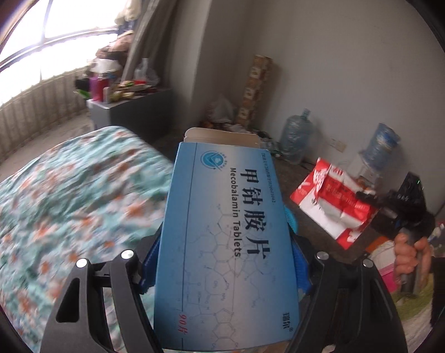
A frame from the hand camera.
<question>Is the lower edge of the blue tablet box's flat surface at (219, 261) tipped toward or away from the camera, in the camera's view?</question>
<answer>toward</answer>
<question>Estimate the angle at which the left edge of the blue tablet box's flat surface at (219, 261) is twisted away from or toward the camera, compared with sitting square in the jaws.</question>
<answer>toward by 5 degrees</answer>
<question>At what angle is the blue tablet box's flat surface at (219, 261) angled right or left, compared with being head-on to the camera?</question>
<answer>right by 5 degrees</answer>
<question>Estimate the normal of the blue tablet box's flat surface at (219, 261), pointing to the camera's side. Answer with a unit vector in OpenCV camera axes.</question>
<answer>[0.10, -0.64, -0.76]</answer>
